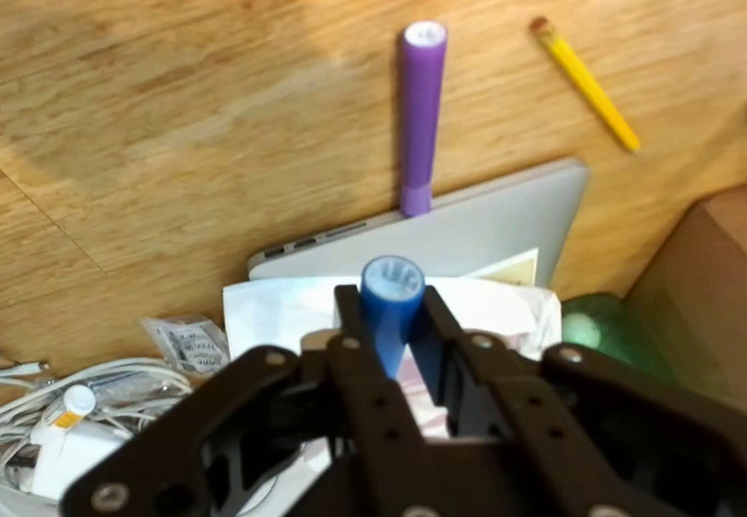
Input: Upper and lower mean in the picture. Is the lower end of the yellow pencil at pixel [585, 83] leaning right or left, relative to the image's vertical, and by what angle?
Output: 38° right
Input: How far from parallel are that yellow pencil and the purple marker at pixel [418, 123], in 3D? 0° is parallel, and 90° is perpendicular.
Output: 38°
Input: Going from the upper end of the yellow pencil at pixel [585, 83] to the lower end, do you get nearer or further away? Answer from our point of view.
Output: further away
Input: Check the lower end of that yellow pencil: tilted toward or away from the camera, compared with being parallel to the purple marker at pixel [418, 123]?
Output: away
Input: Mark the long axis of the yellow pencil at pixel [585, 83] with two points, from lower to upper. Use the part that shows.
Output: [637, 150] and [534, 18]
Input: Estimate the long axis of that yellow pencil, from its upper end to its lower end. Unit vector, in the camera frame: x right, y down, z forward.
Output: (0.62, 0.28, 0.73)
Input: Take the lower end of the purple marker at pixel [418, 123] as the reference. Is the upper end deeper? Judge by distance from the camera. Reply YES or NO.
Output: NO
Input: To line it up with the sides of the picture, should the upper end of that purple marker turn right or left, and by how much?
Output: turn it 3° left
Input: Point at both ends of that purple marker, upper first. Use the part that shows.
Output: [423, 21] and [413, 217]
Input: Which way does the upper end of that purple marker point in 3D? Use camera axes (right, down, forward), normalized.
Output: (-0.04, -0.53, -0.85)
